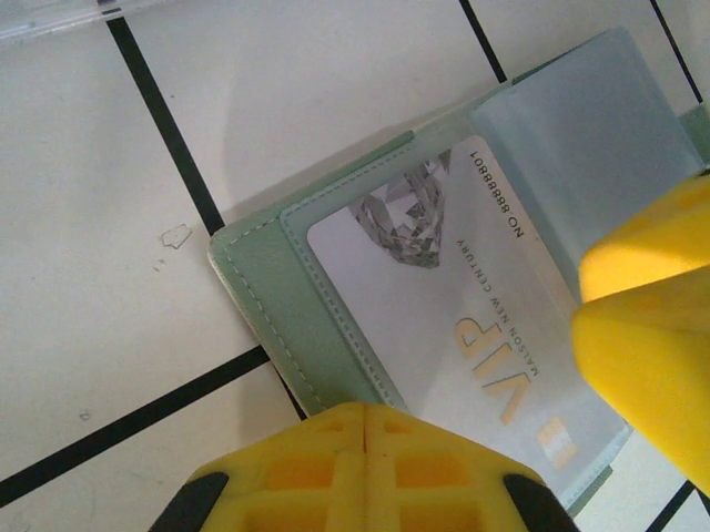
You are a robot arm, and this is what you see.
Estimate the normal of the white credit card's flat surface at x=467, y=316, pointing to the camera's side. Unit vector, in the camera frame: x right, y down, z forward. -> [0.35, -0.16, -0.92]
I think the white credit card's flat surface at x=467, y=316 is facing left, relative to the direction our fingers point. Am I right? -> No
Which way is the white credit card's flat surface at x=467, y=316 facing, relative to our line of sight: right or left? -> Right
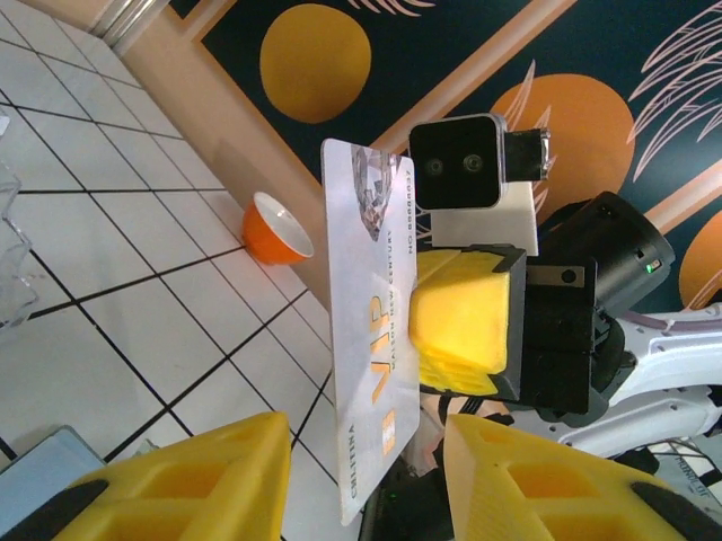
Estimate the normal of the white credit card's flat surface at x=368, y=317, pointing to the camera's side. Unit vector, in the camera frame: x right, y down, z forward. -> [0.90, 0.03, -0.43]
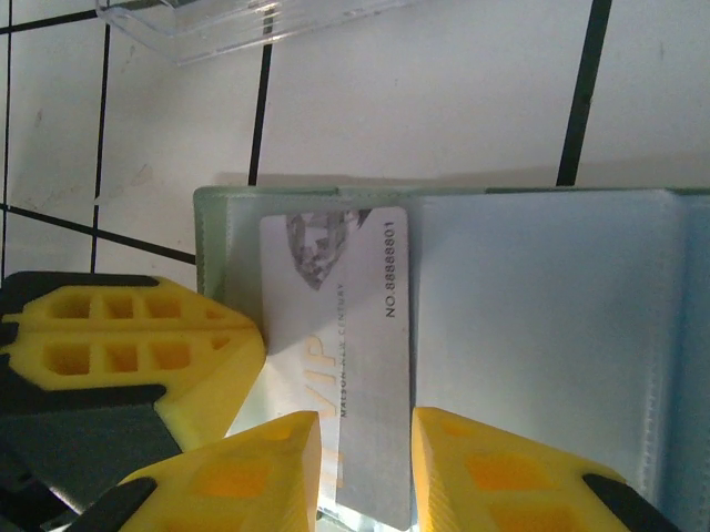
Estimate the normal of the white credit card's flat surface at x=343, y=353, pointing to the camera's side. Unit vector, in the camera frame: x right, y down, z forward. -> [-0.57, 0.04, -0.82]
